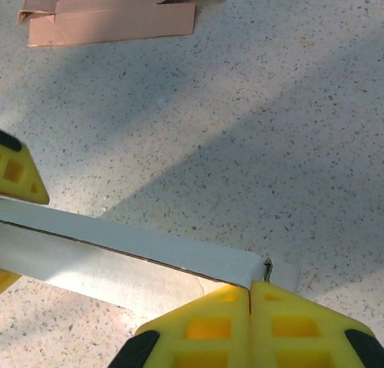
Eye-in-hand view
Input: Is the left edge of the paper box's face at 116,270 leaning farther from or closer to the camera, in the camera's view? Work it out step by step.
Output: Normal (right, down, forward): x=-0.53, y=0.25, z=-0.81
Result: Farther.
